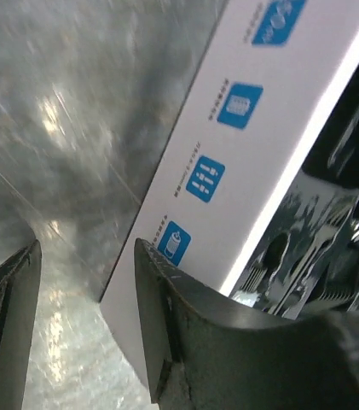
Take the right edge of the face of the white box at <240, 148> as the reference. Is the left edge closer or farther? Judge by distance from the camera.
farther
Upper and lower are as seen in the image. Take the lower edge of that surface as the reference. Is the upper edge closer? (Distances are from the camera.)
no
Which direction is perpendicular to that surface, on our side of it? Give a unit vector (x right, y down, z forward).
[-0.73, -0.19, -0.65]
